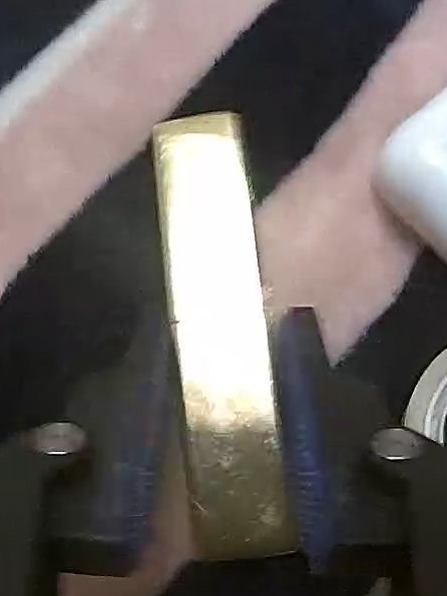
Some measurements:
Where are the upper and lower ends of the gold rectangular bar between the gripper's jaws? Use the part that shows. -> (191, 117) and (252, 557)
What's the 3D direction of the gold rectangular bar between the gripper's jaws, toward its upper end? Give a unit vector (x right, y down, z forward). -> [-0.14, -0.97, 0.22]
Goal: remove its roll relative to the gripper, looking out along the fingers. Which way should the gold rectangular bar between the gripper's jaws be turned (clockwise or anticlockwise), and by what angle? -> Turn it clockwise by 10°
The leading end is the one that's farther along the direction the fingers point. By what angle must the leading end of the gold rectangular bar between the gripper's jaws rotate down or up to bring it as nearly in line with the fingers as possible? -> Turn it down by 50°
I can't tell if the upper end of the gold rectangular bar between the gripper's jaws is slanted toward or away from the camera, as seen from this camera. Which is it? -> Away from the camera
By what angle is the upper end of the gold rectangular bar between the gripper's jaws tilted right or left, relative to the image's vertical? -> Left by 8°
